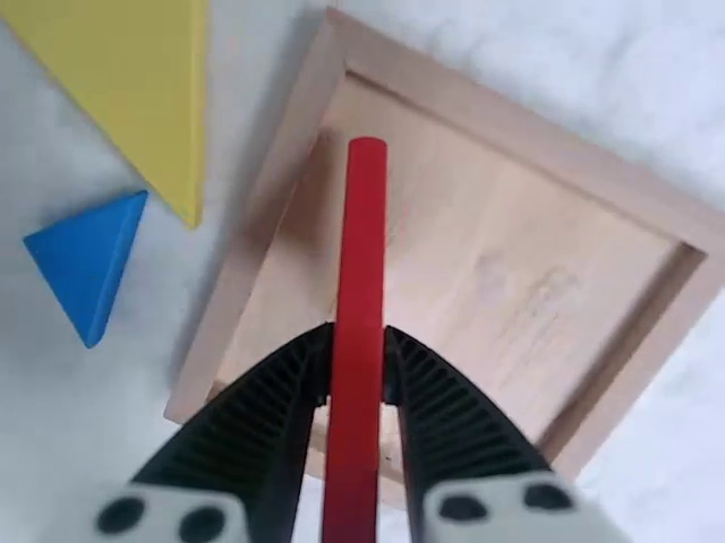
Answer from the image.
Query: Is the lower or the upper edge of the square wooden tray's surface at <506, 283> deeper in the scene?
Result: lower
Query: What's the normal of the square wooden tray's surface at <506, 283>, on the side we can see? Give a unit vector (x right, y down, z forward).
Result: x=-0.08, y=0.38, z=-0.92
